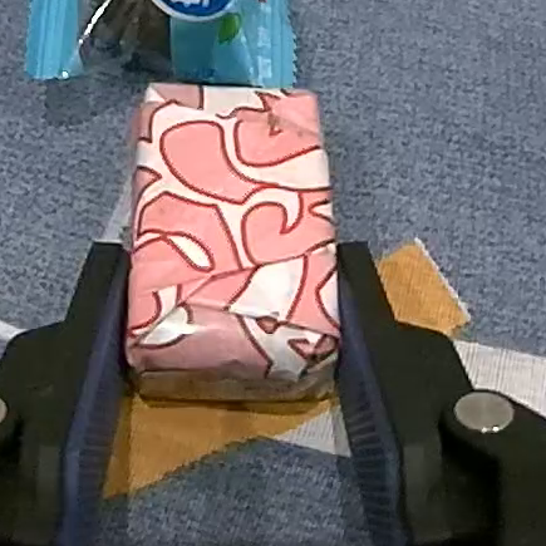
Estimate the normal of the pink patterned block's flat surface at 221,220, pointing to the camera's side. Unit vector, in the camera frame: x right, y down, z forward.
(0.10, -0.37, -0.92)
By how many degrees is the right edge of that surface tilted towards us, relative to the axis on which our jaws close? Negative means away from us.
-2
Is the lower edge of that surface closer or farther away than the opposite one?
Closer.
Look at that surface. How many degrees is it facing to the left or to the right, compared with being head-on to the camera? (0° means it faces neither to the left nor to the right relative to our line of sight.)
3° right.
